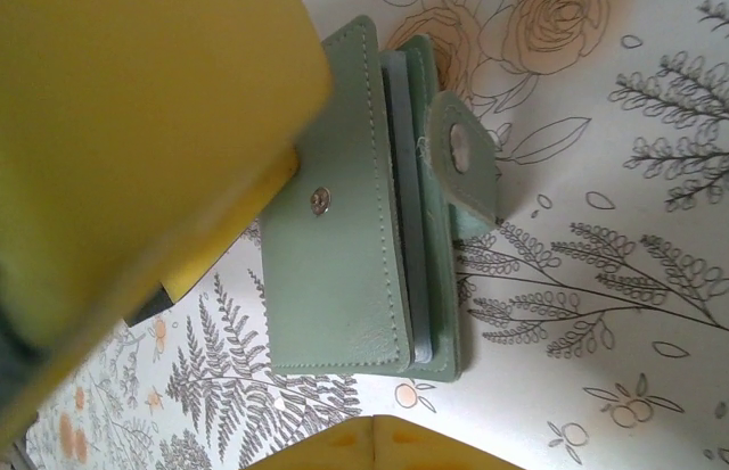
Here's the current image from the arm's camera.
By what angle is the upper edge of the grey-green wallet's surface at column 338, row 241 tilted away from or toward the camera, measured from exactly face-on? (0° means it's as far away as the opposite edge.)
away by 2°

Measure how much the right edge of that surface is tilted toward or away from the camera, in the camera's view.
toward by 47°

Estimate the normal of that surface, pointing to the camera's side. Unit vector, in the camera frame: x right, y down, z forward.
(-0.69, -0.03, -0.72)

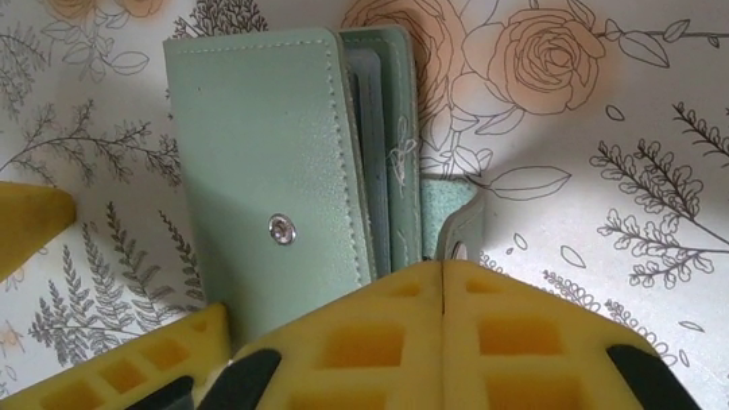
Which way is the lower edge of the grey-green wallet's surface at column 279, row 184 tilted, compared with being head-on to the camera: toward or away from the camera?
away

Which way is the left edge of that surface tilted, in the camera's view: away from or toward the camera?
away

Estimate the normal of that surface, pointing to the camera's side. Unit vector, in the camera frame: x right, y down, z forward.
(-0.61, 0.37, -0.70)

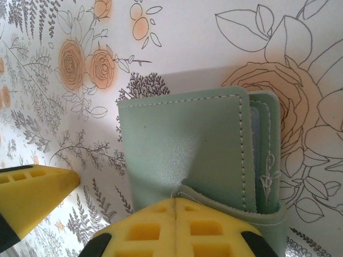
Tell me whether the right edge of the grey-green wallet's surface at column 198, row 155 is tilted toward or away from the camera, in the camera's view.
toward

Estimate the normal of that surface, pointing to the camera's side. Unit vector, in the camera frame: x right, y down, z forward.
(-0.61, 0.18, -0.77)

